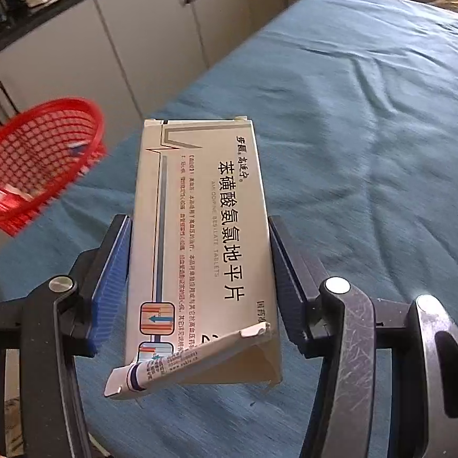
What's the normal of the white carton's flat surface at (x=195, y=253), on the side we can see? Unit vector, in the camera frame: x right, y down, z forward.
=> [0.01, -0.40, -0.92]
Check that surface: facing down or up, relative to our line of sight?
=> up
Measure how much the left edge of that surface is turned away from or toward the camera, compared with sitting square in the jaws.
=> away by 5°
